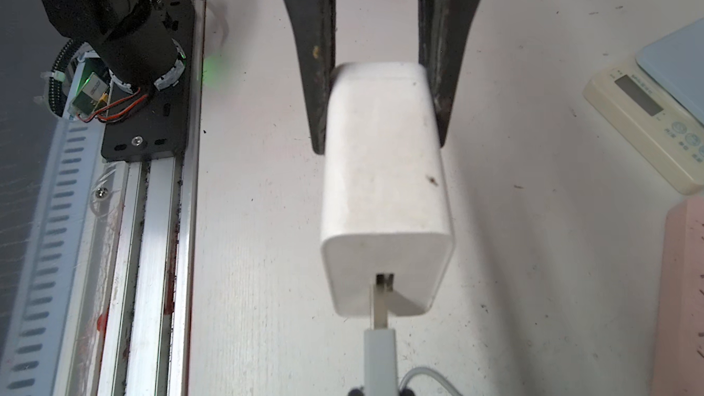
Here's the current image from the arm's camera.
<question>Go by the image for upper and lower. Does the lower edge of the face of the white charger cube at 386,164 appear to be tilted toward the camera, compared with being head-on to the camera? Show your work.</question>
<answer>Normal (right, down, forward): (-0.03, -0.57, -0.82)
Result: Yes.</answer>
